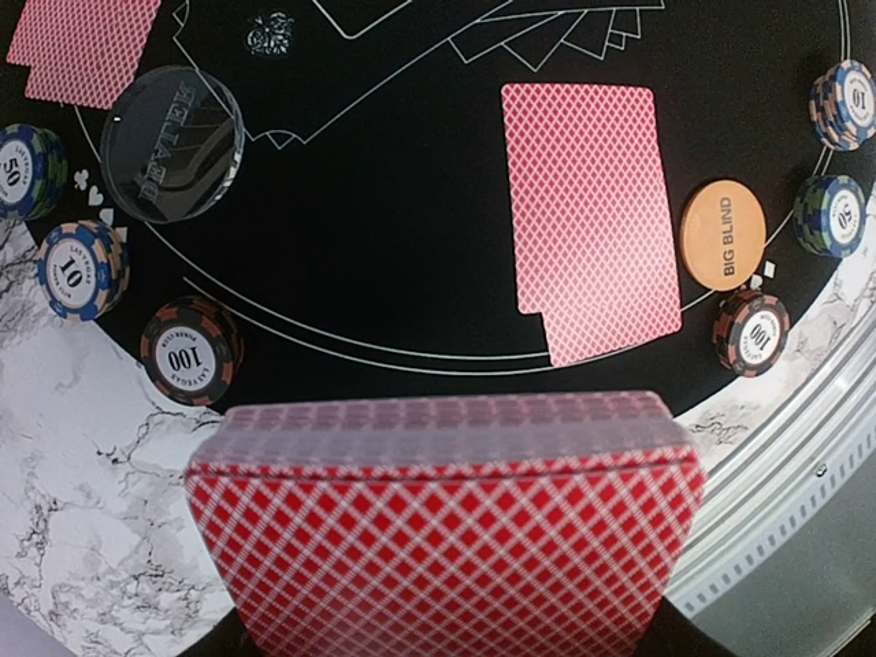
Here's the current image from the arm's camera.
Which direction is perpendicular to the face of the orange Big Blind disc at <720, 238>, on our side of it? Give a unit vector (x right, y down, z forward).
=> [0.05, 0.28, -0.96]
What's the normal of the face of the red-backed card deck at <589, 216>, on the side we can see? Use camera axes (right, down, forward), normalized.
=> [0.07, 0.28, -0.96]
